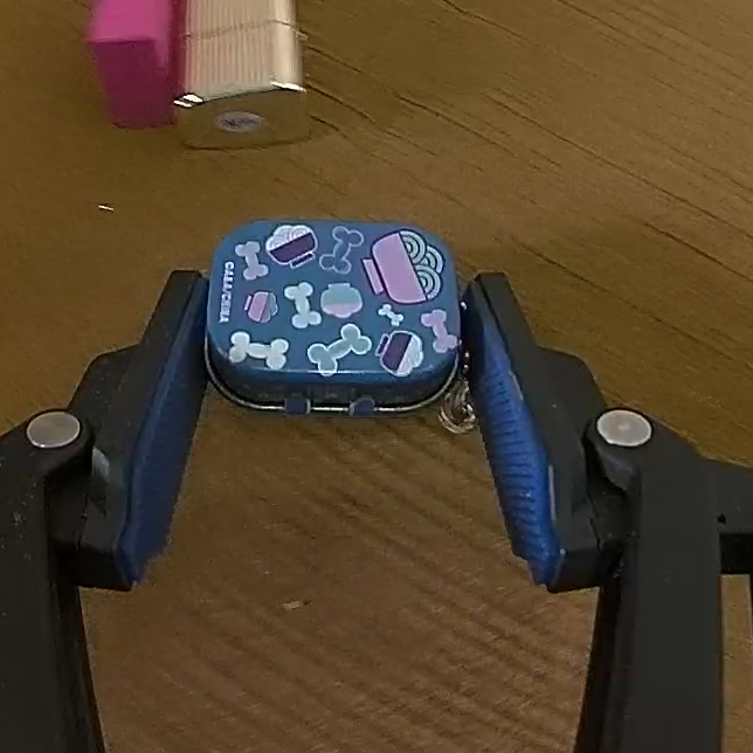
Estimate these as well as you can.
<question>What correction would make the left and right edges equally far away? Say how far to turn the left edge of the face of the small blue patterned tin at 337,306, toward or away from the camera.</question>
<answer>turn it toward the camera by 3 deg</answer>
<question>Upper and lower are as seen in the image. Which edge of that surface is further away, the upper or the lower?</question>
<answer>upper</answer>
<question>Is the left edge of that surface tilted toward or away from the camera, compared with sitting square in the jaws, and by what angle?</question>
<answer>away by 2 deg</answer>
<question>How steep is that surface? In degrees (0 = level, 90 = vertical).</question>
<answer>1 deg</answer>
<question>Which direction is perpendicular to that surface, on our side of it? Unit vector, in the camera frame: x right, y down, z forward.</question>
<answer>x=0.00, y=-0.28, z=-0.96</answer>
